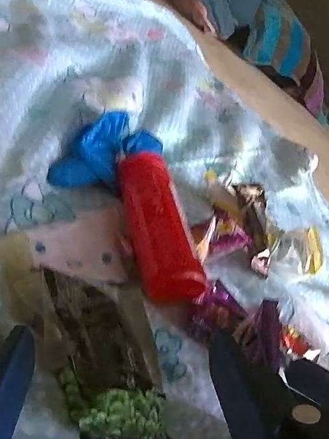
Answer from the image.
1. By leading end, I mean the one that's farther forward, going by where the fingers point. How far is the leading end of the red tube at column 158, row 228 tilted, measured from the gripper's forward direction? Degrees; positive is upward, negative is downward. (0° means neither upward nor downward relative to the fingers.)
37
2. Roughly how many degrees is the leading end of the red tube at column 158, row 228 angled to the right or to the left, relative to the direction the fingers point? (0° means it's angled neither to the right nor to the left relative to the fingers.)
10 degrees left
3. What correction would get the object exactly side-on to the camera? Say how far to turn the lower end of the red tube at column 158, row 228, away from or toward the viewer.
turn it 39 degrees away from the viewer
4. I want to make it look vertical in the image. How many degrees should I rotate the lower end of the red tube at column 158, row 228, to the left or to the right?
turn it 15 degrees left
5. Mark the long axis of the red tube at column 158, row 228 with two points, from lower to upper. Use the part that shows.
column 177, row 303 and column 138, row 153
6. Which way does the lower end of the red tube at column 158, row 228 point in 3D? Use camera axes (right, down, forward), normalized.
(0.21, 0.75, -0.62)
